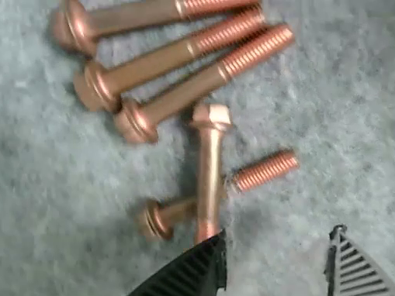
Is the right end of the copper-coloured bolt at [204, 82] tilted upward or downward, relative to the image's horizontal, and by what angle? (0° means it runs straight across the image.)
Up by 32 degrees.
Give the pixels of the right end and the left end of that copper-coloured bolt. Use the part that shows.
[290, 28] and [121, 133]
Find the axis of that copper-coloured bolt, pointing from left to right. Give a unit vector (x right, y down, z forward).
(0.84, -0.50, -0.23)
